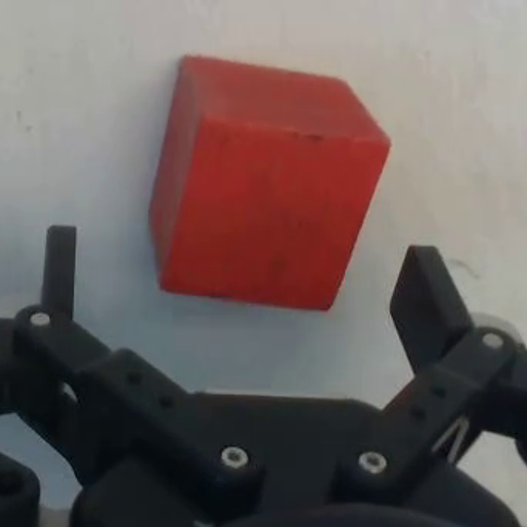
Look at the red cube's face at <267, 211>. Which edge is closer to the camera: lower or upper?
upper
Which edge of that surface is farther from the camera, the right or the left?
right
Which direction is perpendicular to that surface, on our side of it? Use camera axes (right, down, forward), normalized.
x=0.19, y=0.53, z=-0.83
